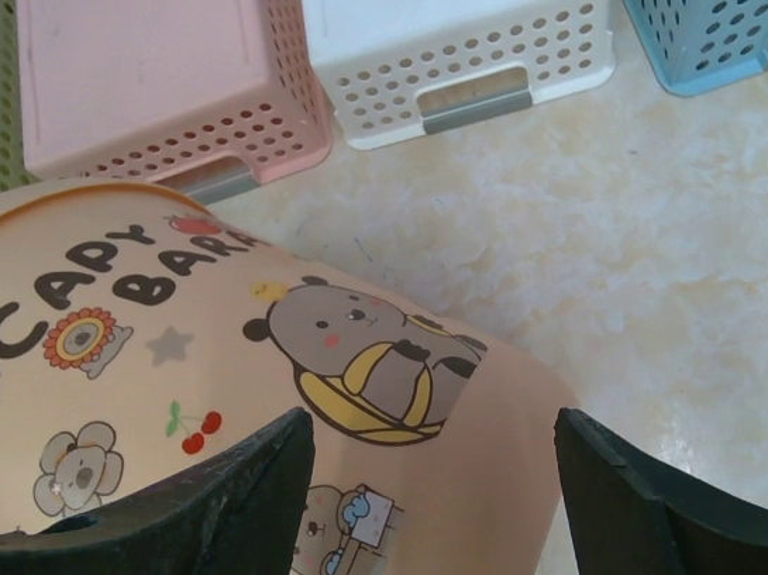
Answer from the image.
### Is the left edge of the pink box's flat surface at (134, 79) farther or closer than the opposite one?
farther

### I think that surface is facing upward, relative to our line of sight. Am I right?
yes

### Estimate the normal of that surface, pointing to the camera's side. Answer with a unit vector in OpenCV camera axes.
(-0.31, -0.27, -0.91)

